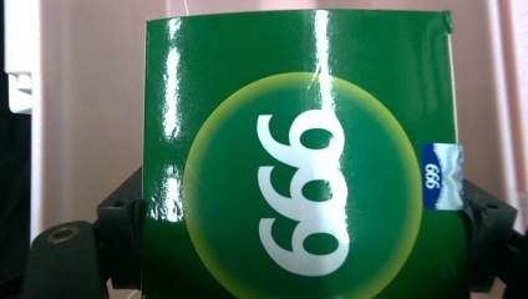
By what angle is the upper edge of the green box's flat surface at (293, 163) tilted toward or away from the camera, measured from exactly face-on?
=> Toward by 3°.
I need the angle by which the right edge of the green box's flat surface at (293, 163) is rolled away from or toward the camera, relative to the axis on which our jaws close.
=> Toward by 2°.
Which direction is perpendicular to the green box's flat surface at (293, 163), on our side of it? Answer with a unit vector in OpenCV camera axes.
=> (-0.02, 0.00, -1.00)
